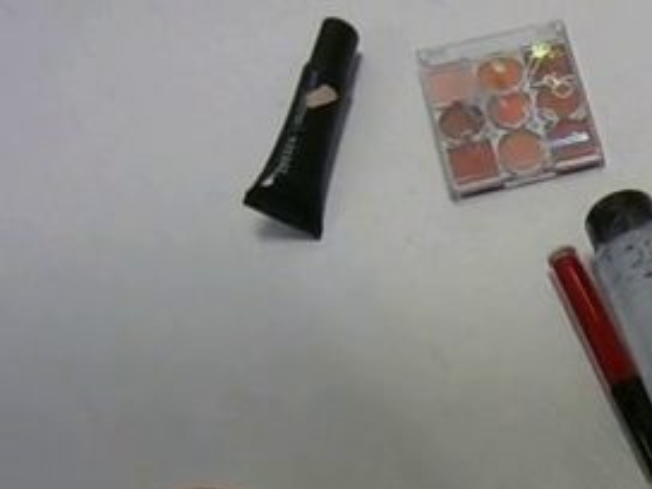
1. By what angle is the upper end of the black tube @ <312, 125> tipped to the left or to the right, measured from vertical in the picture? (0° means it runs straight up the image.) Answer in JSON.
{"direction": "right", "degrees": 18}
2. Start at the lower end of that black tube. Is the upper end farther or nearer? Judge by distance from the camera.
farther
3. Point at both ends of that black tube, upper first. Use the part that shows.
<345, 22> and <281, 223>
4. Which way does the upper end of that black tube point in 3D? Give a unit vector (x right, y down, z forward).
[0.29, -0.83, 0.48]
